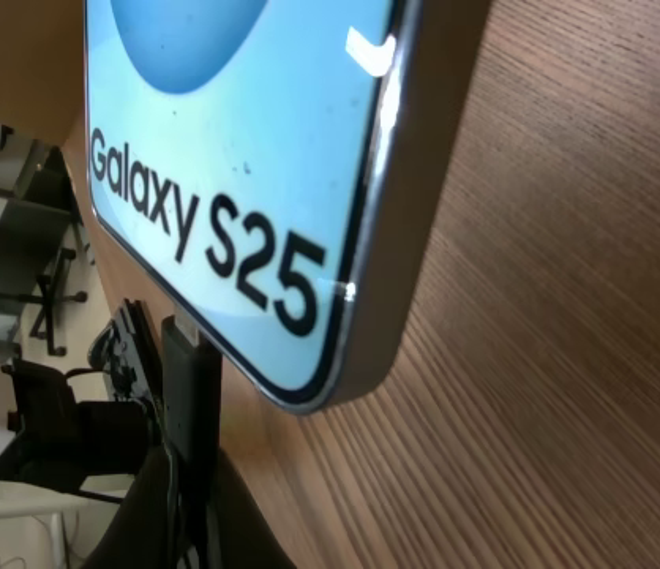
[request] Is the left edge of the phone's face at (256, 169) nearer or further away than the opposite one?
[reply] Further away
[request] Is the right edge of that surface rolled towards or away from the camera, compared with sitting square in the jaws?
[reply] Towards
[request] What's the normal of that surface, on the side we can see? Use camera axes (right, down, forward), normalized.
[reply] [-0.70, 0.10, -0.70]
